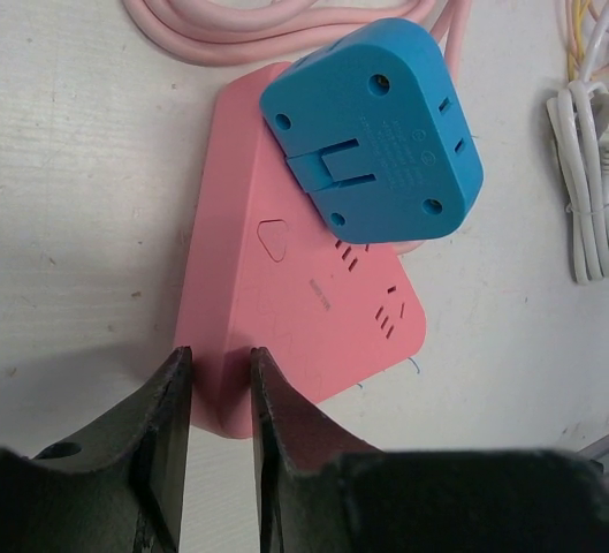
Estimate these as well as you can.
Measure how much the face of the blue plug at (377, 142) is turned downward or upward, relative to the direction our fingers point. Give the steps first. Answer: Normal (right, down, forward): x=-0.50, y=0.68, z=-0.53
Fingers: x=-0.09, y=-0.74, z=0.67
Result: Downward by 9 degrees
